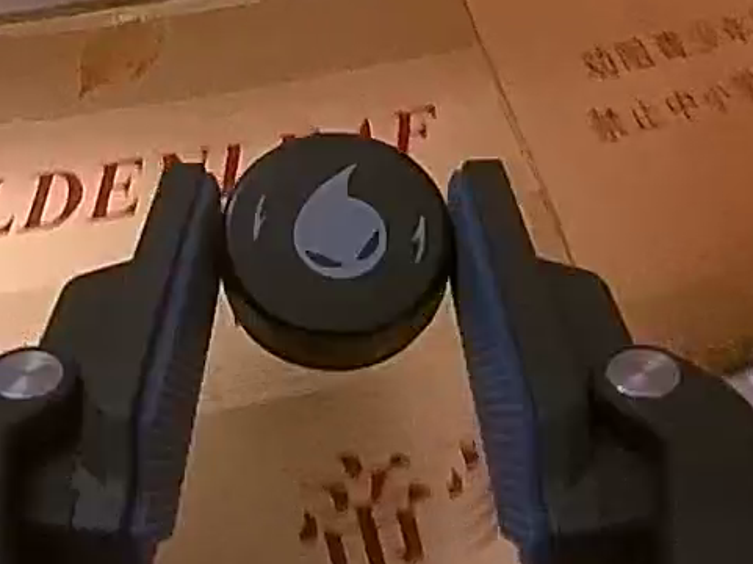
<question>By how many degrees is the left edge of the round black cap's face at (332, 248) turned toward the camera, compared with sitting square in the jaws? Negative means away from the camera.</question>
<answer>-3</answer>
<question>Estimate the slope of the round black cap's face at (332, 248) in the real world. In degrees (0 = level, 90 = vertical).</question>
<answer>9 deg.</answer>
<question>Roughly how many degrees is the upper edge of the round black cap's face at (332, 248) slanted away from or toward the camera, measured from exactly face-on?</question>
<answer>Away by 17 deg.</answer>
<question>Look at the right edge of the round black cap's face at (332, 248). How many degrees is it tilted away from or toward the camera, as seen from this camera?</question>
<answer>Toward by 2 deg.</answer>
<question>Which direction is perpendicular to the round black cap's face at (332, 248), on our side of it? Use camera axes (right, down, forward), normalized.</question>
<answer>[0.00, -0.26, -0.97]</answer>
